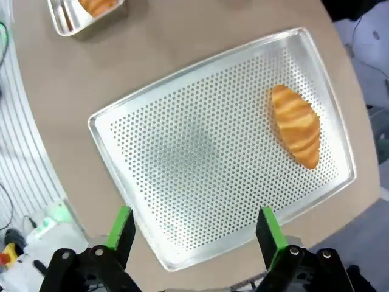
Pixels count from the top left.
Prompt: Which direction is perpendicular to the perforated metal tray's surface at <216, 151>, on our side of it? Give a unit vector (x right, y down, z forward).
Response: [0.02, 0.11, -0.99]

